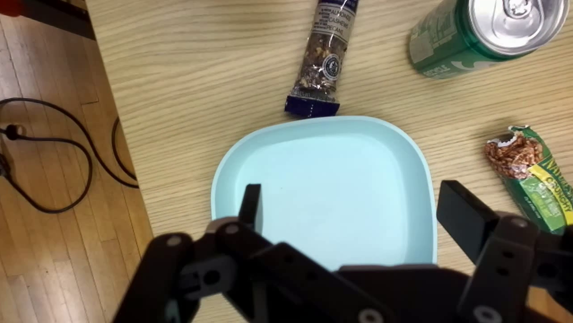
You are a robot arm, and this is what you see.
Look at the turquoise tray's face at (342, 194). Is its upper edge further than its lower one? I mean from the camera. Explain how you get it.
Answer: Normal (right, down, forward): (-0.01, 0.17, -0.99)
Result: no
